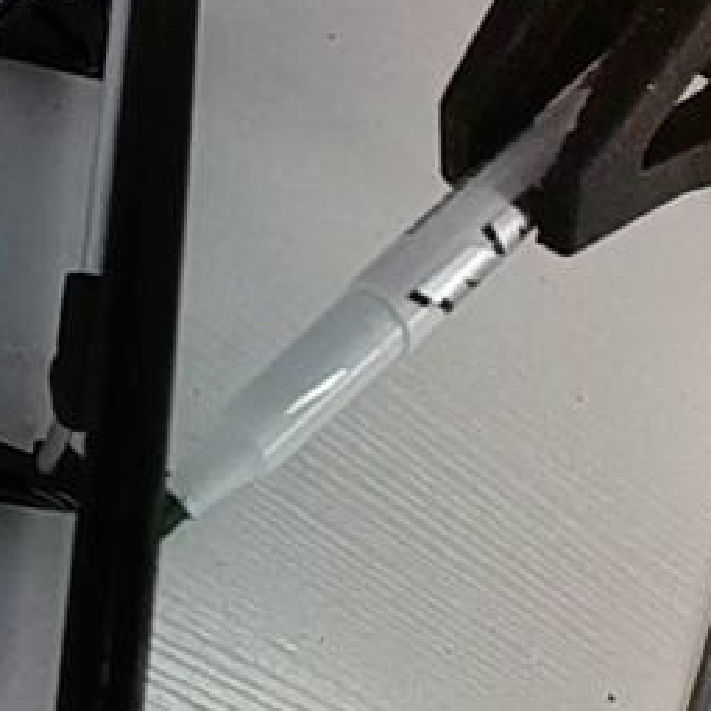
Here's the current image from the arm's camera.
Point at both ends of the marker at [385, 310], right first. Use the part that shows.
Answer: [607, 85] and [155, 525]
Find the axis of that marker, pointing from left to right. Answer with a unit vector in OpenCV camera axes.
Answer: [0.66, -0.63, 0.40]
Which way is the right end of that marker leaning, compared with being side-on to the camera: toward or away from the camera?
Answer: away
